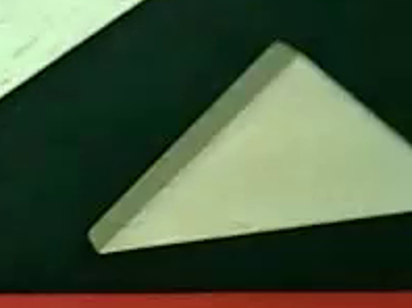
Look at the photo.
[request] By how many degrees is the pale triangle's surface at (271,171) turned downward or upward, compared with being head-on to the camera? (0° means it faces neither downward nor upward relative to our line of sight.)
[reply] downward by 23 deg
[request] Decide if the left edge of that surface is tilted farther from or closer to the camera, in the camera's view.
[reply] closer to the camera
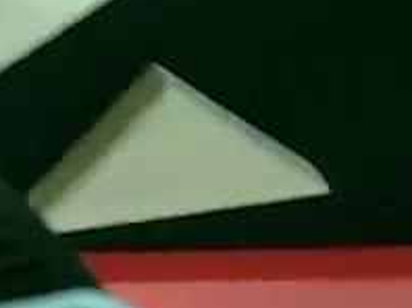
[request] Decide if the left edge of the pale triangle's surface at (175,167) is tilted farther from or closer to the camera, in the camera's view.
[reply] closer to the camera
